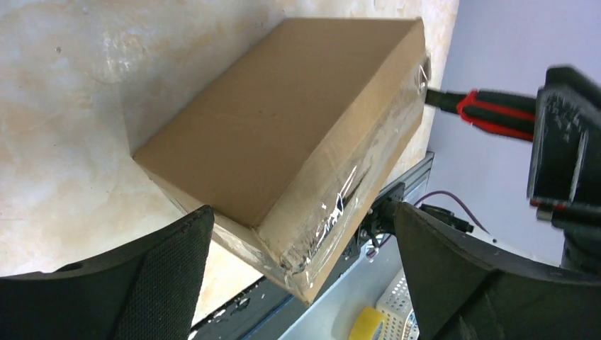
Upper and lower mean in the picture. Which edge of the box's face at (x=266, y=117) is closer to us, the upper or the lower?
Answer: the lower edge
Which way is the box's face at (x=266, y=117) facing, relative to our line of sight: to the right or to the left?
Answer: left
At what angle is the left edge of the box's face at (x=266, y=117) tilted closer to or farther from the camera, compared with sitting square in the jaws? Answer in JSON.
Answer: {"direction": "farther", "degrees": 17}
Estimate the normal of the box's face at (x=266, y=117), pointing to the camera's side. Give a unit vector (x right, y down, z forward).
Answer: x=-0.30, y=-0.62, z=-0.72
